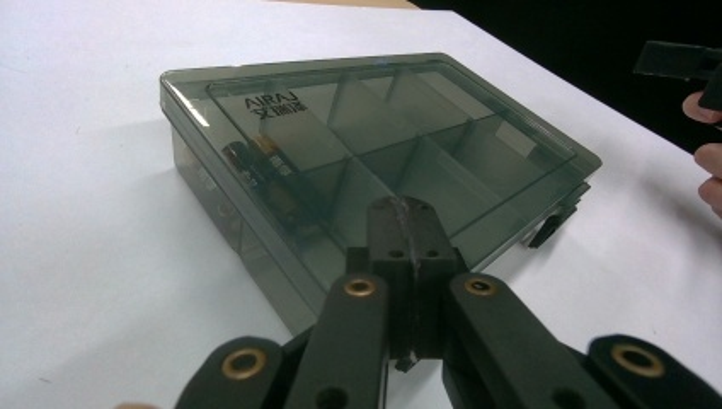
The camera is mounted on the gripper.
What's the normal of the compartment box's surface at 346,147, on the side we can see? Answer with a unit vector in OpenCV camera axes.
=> x=0.31, y=-0.70, z=-0.65
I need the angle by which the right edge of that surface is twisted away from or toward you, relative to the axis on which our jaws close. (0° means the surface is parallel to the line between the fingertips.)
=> Away by 18°
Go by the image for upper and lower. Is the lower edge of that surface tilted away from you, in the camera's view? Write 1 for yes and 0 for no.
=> 0
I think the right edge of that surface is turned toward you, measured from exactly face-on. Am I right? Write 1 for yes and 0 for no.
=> 0
